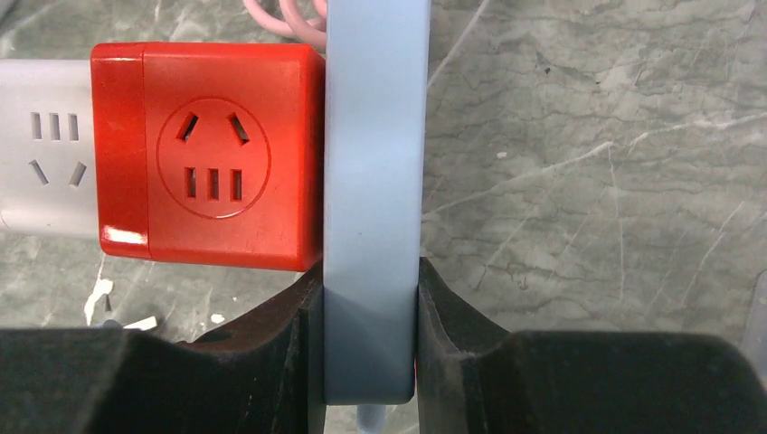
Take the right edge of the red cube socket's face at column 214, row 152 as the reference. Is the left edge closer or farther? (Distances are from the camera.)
Farther
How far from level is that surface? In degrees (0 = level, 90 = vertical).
12 deg
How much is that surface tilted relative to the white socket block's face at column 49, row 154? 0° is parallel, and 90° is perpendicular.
4 deg
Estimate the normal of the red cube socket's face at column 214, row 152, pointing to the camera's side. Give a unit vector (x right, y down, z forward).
(-0.09, 0.13, -0.99)
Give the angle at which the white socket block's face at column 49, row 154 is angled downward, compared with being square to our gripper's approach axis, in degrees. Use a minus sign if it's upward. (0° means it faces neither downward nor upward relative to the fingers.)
-40
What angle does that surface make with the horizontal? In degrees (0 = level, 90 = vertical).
13 deg
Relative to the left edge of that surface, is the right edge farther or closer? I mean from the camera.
Closer
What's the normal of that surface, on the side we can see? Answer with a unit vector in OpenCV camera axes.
(-0.15, 0.17, -0.97)
